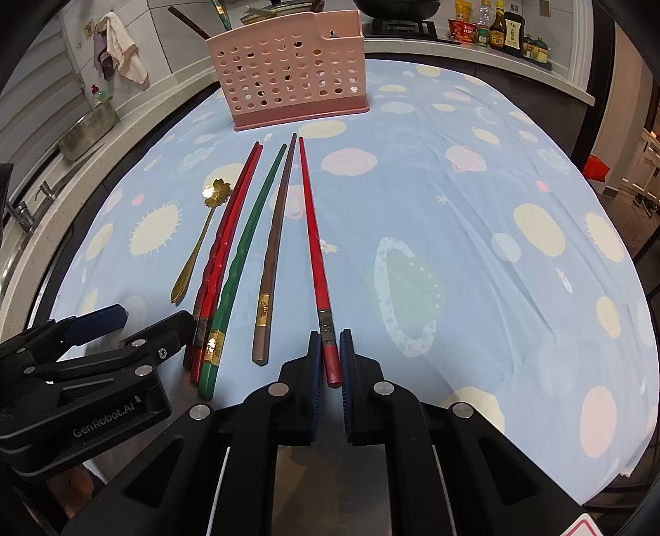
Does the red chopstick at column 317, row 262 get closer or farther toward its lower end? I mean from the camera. closer
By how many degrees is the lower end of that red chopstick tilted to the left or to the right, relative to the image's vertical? right by 8°
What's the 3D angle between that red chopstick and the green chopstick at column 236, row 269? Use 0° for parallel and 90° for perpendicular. 13°
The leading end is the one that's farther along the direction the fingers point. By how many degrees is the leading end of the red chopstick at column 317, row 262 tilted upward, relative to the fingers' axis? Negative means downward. 42
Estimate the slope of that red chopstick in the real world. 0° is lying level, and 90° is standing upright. 0°
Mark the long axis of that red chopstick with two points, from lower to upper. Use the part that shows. column 335, row 387 and column 300, row 137
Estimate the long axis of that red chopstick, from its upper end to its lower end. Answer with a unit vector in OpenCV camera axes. (0.14, 0.81, -0.57)
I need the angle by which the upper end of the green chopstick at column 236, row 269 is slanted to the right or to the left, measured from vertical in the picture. right by 18°
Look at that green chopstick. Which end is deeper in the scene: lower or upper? upper
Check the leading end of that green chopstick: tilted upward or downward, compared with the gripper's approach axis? up
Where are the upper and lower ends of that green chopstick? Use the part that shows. column 285, row 144 and column 204, row 399
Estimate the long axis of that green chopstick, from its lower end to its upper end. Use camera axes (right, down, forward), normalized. (0.08, -0.82, 0.56)
